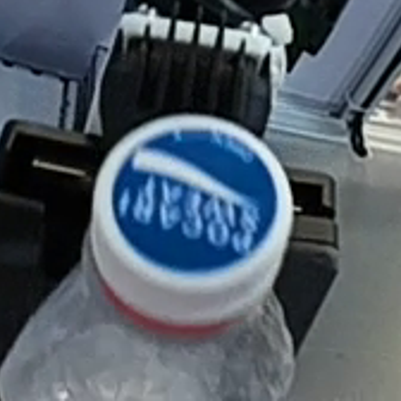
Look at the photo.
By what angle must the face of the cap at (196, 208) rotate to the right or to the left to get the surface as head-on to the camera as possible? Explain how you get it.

Normal (right, down, forward): x=0.09, y=-0.27, z=-0.96
Result: turn it left by 5 deg

